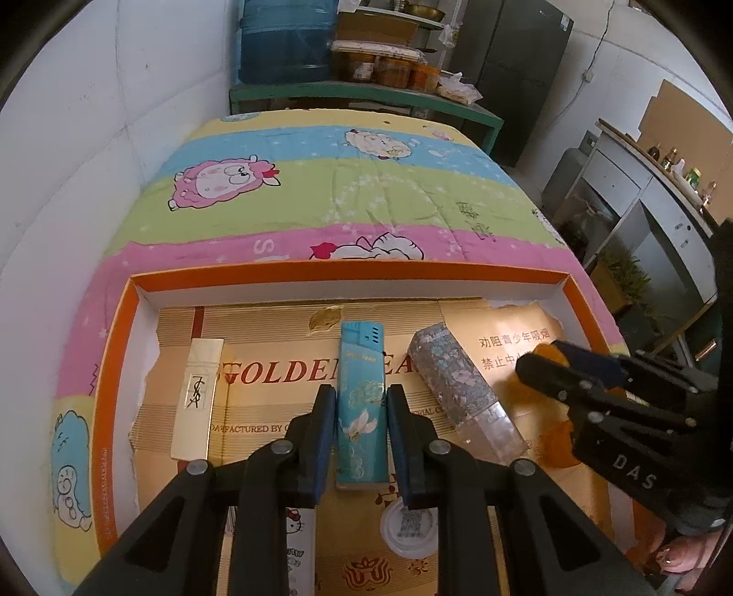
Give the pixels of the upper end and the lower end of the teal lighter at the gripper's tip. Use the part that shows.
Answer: (362,321) and (360,489)
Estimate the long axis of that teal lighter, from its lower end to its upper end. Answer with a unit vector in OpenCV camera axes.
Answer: (0.00, -0.74, 0.67)
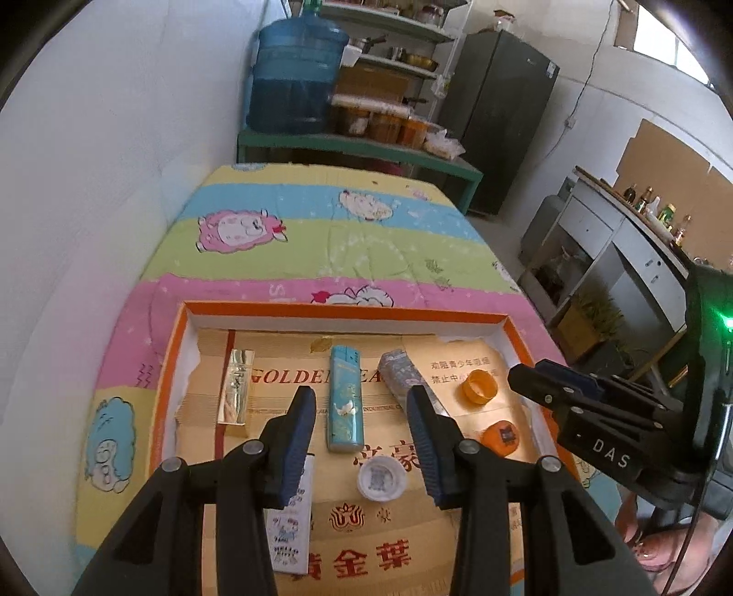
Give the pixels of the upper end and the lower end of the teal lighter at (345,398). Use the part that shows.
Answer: (345,345) and (345,451)
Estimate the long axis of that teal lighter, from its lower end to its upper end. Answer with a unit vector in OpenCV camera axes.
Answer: (-0.04, -0.64, 0.77)
